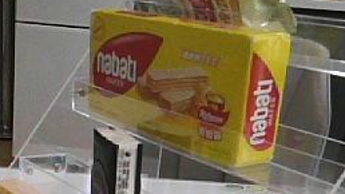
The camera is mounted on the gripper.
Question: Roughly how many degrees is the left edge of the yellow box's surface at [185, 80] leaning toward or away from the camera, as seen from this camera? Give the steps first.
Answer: Normal (right, down, forward): (-0.76, 0.07, -0.65)
Result: Away by 48 degrees.

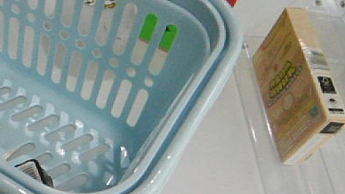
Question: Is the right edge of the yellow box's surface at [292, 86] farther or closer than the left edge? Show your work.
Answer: Normal (right, down, forward): (-0.94, -0.08, -0.33)
Result: Closer.

